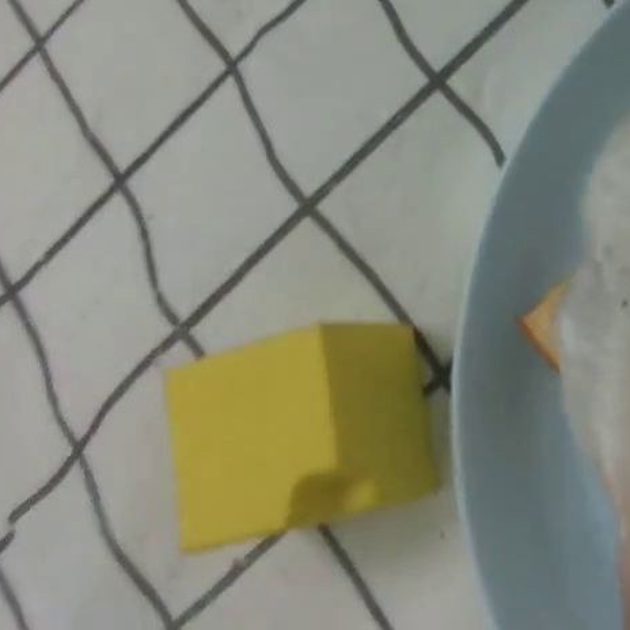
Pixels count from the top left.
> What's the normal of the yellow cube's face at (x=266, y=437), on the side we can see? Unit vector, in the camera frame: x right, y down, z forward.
[-0.54, -0.10, -0.83]
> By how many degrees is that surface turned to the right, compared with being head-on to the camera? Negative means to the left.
-35
